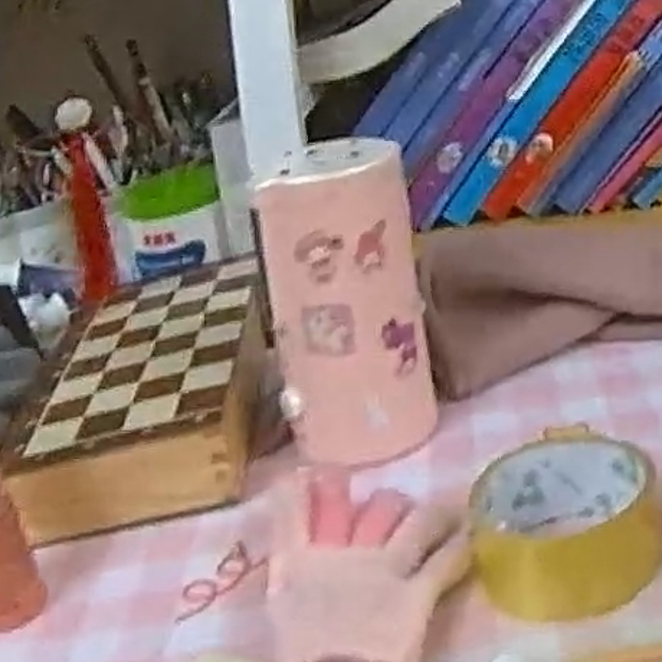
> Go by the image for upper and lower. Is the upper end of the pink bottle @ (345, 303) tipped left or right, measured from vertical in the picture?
Left
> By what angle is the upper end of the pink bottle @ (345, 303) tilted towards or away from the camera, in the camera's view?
20° towards the camera
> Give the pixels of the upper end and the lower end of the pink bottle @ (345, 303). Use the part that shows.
(324, 142) and (375, 464)
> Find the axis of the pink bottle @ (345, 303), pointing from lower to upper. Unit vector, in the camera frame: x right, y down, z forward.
[-0.18, -0.92, -0.35]
